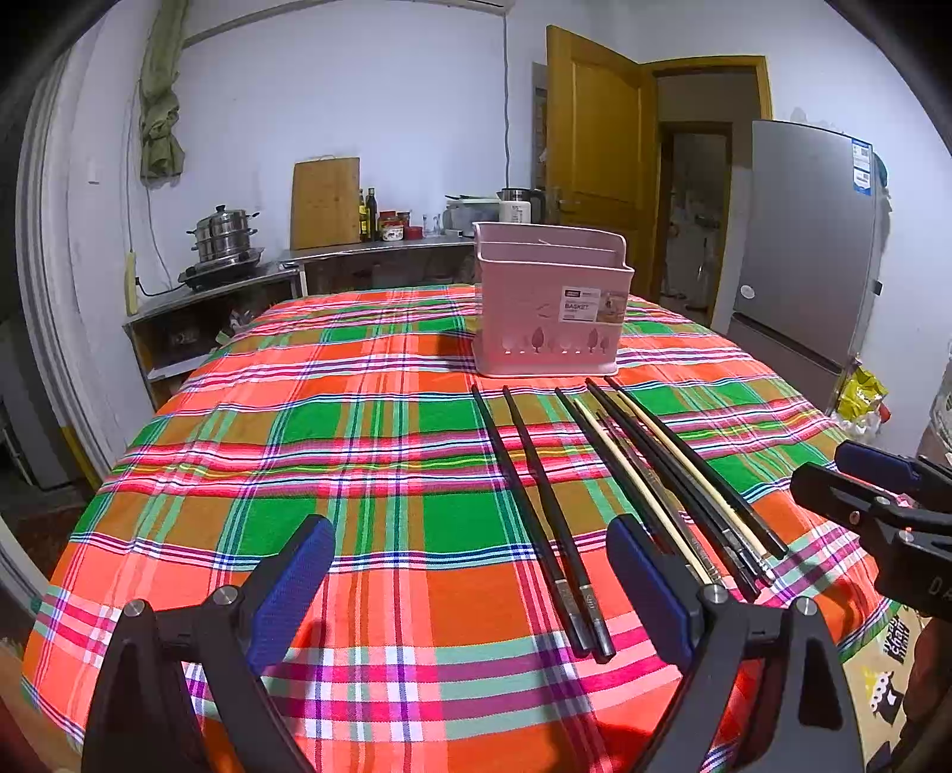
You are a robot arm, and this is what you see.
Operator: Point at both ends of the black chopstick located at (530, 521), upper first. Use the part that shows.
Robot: (472, 385) and (587, 655)
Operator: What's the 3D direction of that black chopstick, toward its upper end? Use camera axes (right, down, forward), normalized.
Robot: x=-0.21, y=-0.46, z=0.86
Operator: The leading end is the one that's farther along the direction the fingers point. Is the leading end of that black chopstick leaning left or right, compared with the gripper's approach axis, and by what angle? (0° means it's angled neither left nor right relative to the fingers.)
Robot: left by 11°
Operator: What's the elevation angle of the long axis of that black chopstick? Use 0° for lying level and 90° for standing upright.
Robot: 1°
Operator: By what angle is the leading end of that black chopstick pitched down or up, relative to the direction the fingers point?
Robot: up by 17°
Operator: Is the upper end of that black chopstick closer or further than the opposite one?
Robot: further
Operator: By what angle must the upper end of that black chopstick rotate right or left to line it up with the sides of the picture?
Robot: turn it right by 23°
